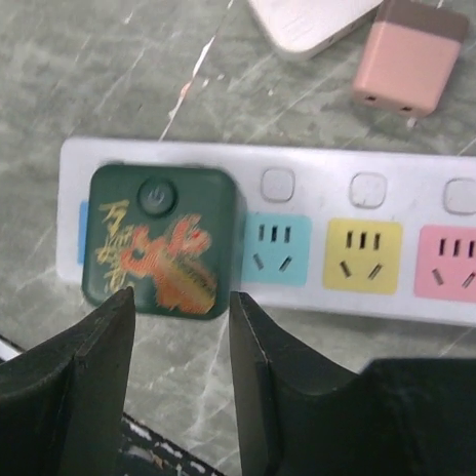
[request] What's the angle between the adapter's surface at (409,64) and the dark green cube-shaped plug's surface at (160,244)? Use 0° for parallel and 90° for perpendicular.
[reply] 8 deg.
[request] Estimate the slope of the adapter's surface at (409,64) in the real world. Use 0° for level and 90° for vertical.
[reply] 2 deg.
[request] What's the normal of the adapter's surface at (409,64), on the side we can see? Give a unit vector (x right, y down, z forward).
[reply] [-0.09, 0.09, -0.99]
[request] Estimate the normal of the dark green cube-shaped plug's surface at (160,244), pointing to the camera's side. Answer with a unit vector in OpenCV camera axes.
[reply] [-0.08, -0.06, -1.00]
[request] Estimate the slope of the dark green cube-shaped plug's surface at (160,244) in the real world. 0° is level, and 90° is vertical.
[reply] 6 deg.
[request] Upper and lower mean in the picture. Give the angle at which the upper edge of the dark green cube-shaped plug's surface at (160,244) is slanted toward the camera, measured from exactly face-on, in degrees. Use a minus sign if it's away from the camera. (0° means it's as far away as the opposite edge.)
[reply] -2
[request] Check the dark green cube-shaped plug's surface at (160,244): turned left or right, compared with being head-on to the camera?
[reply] Left.
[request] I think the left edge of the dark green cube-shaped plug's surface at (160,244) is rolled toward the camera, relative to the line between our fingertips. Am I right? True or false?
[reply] False.
